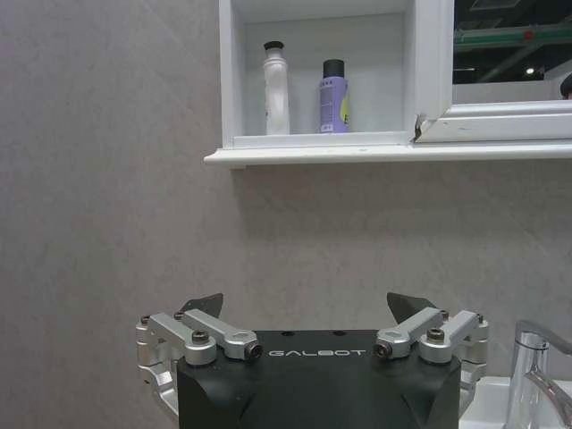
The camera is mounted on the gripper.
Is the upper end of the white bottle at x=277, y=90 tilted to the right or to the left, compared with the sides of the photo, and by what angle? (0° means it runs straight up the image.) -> 4 degrees to the left
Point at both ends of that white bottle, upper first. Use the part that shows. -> x=273, y=41 and x=280, y=134
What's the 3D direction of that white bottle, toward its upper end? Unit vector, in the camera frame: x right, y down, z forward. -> (-0.07, -1.00, -0.07)
